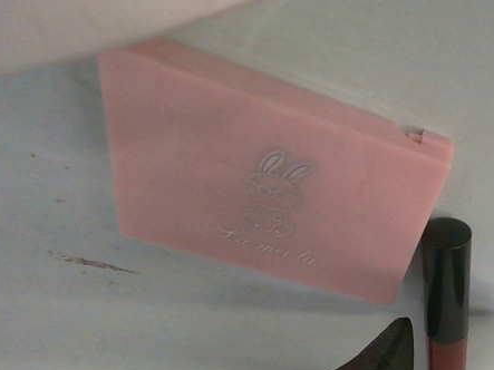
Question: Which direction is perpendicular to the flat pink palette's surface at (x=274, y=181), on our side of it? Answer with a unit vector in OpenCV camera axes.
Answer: [-0.31, 0.54, -0.78]

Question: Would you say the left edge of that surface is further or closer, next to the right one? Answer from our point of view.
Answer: further

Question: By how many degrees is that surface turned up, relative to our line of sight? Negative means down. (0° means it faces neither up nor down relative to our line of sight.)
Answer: -33

